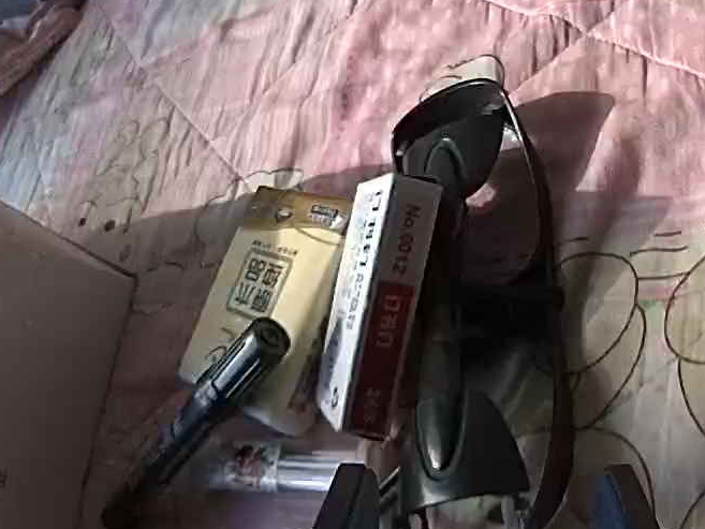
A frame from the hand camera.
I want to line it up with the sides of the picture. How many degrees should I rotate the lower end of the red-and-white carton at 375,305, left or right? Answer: turn it right by 10°
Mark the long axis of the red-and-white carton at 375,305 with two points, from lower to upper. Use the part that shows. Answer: 352,437 and 400,173
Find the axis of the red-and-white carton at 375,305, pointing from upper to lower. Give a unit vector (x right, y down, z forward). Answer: (-0.18, 0.98, -0.04)
